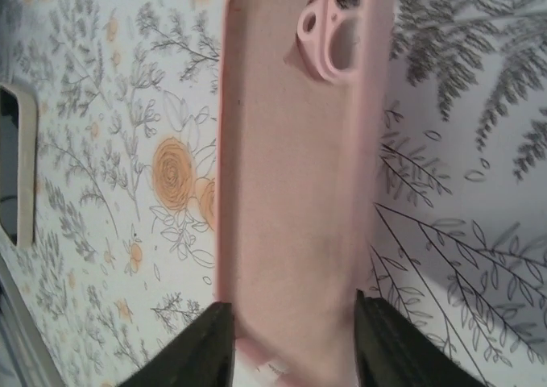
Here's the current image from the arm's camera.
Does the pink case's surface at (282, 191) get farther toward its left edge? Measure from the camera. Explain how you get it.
Normal (right, down, forward): (-0.65, 0.08, -0.76)
Result: yes
